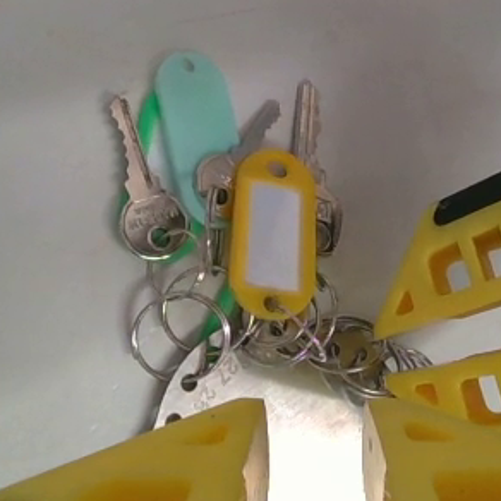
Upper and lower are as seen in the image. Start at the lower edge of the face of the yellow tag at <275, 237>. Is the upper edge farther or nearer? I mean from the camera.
farther

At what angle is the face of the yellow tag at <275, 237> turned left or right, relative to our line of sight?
right by 21 deg

